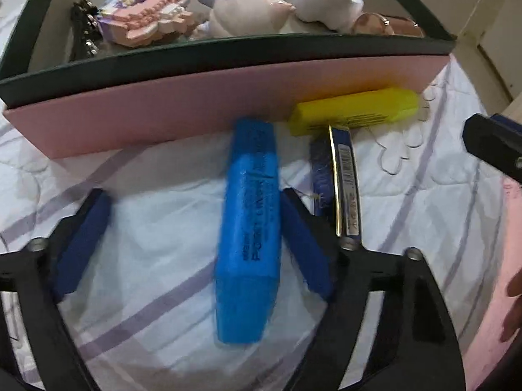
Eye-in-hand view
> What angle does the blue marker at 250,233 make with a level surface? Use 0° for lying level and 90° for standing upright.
3 degrees.
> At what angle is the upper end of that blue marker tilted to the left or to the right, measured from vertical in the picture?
Right by 3 degrees.
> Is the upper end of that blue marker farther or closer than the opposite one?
Farther.
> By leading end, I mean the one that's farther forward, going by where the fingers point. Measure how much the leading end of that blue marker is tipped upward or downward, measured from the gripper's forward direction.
Up by 41 degrees.
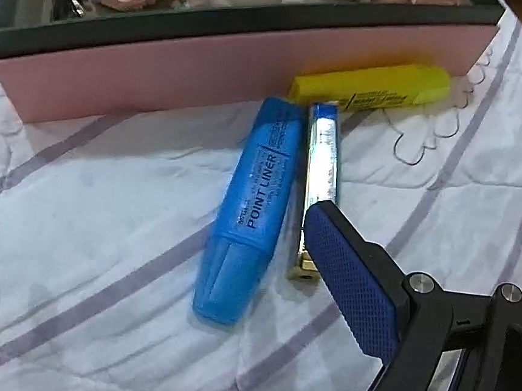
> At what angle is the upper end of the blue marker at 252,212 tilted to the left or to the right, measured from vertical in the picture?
Right by 19 degrees.
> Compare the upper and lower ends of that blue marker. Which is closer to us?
Lower.
